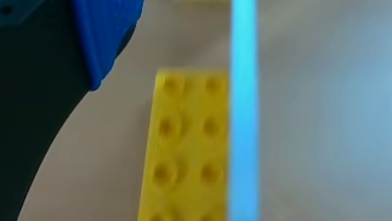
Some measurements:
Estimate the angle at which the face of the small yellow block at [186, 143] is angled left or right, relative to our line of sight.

3° left

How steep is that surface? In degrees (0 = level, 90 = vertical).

2°

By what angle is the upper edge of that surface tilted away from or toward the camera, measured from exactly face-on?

17° away from the camera

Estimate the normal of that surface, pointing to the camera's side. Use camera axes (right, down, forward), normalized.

[-0.04, -0.35, -0.93]

